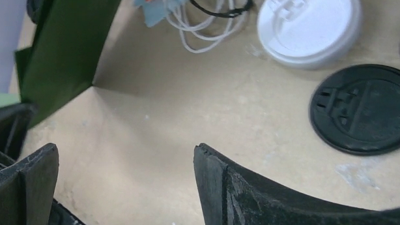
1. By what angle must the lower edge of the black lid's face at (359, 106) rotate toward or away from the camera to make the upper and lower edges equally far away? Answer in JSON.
{"turn": "away", "degrees": 6}
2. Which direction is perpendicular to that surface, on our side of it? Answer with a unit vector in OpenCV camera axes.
x=-0.42, y=-0.09, z=-0.90
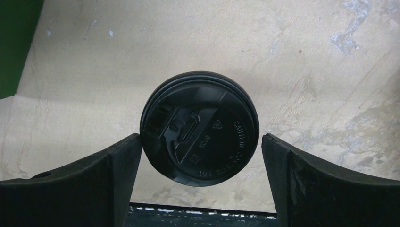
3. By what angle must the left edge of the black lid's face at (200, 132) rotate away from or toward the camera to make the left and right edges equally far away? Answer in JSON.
{"turn": "toward", "degrees": 1}
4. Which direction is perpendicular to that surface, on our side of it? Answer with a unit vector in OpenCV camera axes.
x=-0.01, y=0.28, z=-0.96
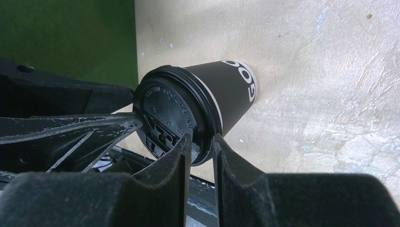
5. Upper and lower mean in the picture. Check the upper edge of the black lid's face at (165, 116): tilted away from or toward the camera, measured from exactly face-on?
Toward
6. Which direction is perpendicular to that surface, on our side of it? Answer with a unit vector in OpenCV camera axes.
x=-0.56, y=0.29, z=-0.77
